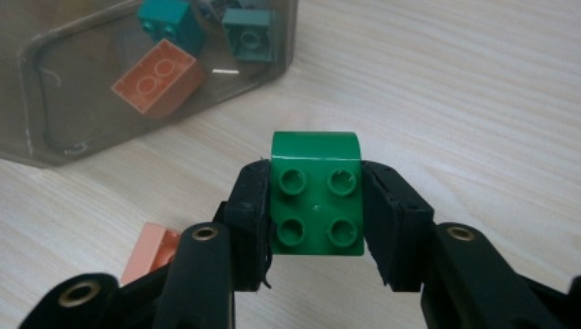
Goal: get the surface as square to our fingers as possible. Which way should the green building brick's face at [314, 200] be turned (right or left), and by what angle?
turn it right by 4°
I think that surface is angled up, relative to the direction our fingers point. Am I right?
yes
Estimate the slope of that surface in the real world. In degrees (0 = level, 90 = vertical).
20°
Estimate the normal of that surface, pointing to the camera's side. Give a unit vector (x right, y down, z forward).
(-0.05, 0.01, -1.00)
